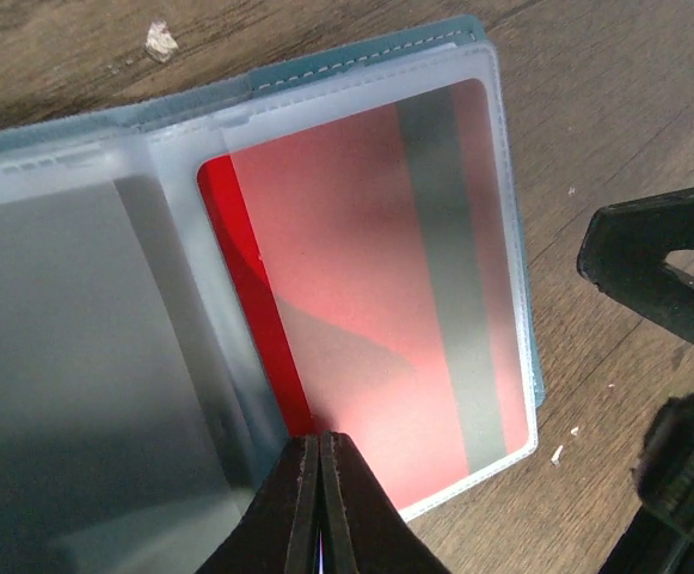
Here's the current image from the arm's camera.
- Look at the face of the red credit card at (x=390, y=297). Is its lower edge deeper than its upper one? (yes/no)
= Yes
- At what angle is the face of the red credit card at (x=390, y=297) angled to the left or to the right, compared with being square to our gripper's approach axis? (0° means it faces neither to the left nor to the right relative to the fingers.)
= Right by 18 degrees
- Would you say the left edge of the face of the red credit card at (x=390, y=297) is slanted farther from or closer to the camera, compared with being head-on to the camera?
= Closer
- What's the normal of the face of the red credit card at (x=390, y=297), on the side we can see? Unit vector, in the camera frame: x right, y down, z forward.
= (0.36, 0.28, -0.89)
